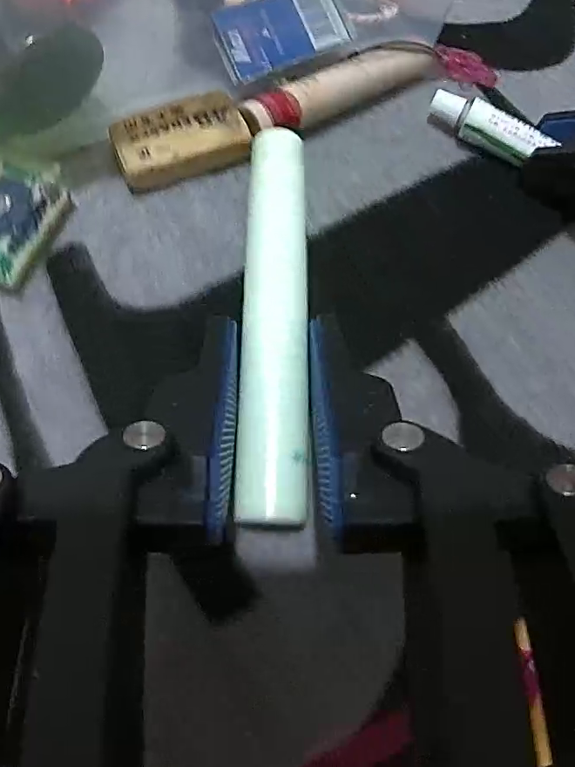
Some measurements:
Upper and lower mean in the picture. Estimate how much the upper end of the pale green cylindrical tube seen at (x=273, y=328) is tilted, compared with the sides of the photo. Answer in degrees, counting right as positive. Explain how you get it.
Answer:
Ends: upper (x=275, y=128); lower (x=272, y=526)
Result: 0
